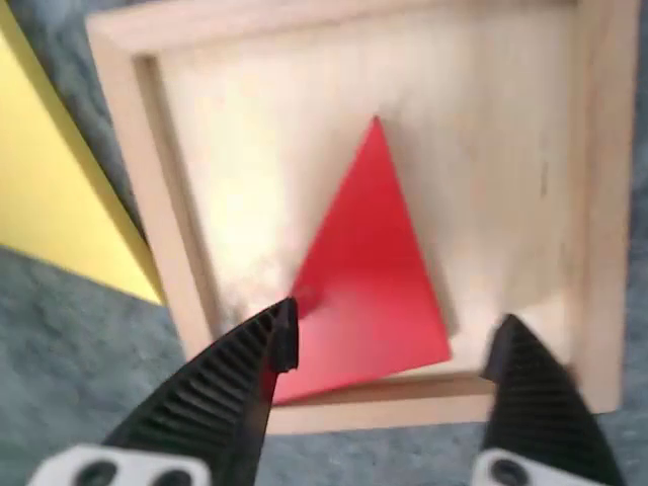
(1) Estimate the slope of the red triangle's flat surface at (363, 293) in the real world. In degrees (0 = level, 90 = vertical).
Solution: 2 degrees.
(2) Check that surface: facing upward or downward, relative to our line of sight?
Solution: Down.
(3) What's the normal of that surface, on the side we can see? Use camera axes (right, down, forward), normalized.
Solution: [-0.13, 0.33, -0.94]
